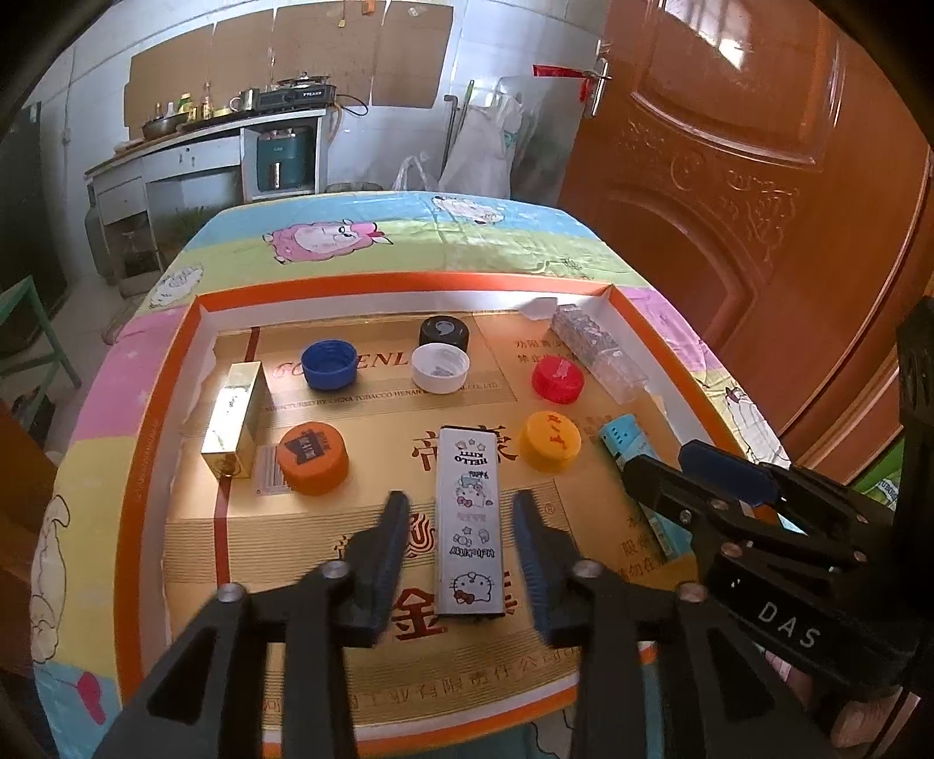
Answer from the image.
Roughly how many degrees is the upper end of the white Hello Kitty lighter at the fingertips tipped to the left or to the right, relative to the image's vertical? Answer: 1 deg left
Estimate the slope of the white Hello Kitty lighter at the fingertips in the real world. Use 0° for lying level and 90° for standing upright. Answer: 8 deg
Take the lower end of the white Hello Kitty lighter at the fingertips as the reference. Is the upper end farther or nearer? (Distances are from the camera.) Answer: farther
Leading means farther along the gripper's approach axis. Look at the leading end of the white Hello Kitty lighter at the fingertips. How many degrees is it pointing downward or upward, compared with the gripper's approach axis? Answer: 40 deg up
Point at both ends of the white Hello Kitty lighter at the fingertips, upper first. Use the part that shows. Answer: (466, 426) and (471, 615)
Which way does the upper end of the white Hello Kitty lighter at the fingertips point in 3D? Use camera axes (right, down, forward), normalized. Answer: [-0.02, -0.77, 0.63]
